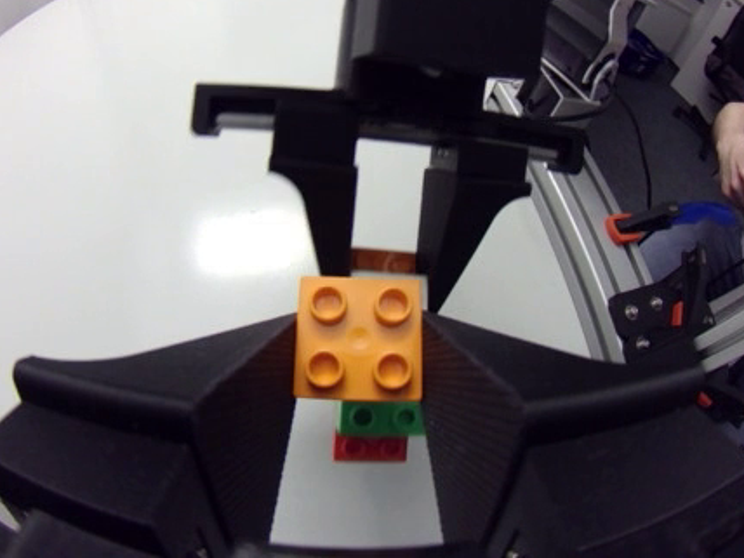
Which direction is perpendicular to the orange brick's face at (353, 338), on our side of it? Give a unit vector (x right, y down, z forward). (0.08, -0.27, -0.96)
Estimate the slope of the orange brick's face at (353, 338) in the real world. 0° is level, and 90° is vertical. 11°
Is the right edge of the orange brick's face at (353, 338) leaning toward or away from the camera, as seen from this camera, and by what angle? away by 2°
